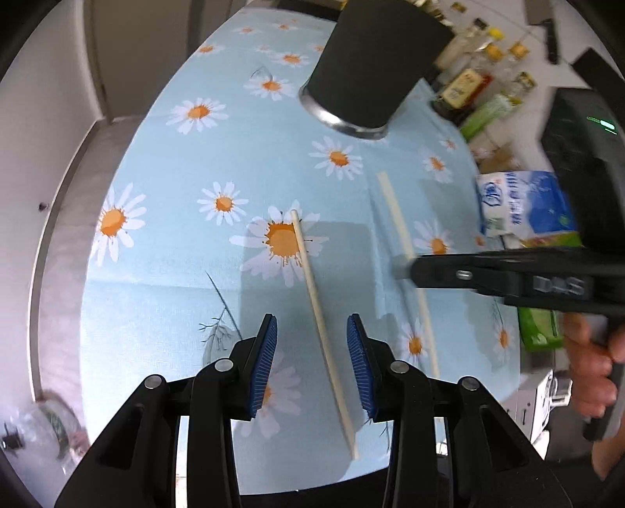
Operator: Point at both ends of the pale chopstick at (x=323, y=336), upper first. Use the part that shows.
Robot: (x=292, y=210) and (x=356, y=459)
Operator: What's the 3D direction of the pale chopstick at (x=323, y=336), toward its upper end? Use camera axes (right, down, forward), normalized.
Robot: [-0.24, -0.94, 0.26]
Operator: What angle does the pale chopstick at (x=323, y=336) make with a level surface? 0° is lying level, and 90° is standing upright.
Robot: 1°
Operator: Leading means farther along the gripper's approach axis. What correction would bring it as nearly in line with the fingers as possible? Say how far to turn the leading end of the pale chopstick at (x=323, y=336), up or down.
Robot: turn it down by 61°
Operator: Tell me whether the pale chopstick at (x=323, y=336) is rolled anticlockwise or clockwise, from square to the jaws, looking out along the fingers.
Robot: anticlockwise
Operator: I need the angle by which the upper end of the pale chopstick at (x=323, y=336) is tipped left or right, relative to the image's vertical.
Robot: left by 14°
